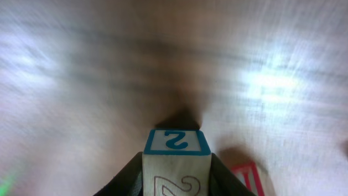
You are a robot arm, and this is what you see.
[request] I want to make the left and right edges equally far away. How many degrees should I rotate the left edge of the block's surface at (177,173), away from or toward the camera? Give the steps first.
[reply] Normal (right, down, forward): x=0.02, y=0.20, z=-0.98
Result: turn it away from the camera by 3 deg
